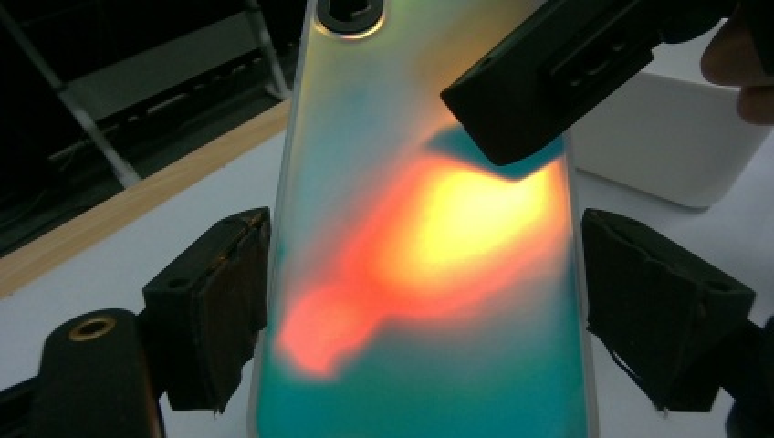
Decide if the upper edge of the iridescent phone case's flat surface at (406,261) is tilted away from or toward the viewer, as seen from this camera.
away

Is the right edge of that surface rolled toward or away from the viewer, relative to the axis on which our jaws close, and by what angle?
0°

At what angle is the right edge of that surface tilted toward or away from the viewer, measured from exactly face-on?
3° away

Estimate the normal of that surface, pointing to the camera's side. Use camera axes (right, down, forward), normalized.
x=0.00, y=-0.28, z=-0.96

